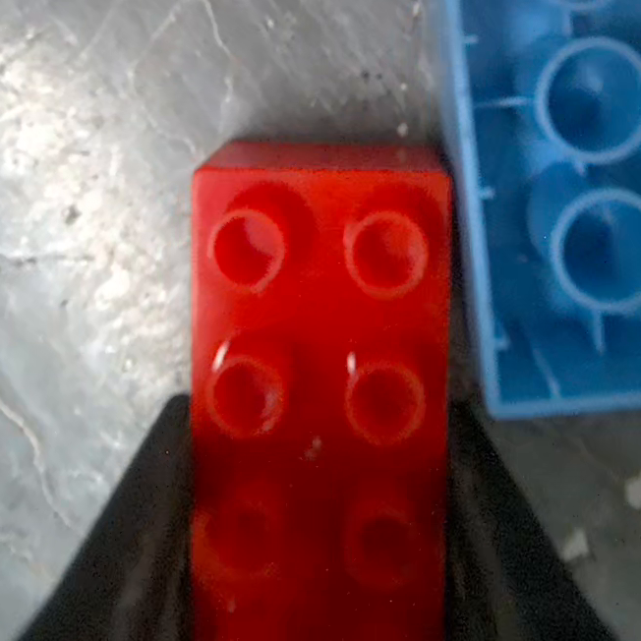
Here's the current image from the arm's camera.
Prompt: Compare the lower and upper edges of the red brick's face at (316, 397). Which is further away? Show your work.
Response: Normal (right, down, forward): x=-0.04, y=0.33, z=-0.94
Result: lower

